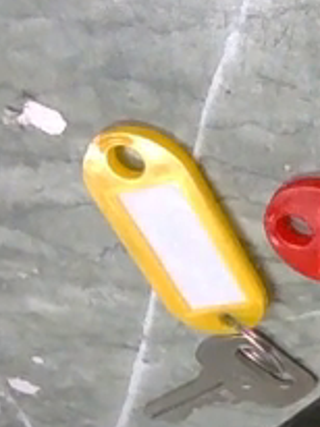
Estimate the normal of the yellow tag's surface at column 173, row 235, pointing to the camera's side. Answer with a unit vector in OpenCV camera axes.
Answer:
(-0.43, 0.59, -0.68)
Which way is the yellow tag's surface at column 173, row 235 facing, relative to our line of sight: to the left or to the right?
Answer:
To the left.
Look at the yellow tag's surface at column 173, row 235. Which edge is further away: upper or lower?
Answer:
The lower edge.
